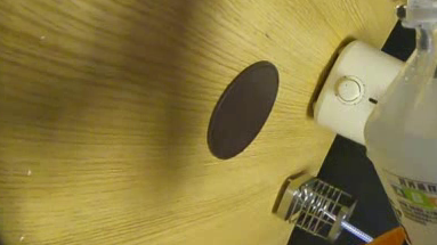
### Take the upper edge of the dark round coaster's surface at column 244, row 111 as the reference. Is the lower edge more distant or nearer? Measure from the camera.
More distant.

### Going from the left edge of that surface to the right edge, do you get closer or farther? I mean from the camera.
Farther.

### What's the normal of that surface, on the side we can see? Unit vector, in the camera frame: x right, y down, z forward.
x=0.71, y=0.43, z=-0.55

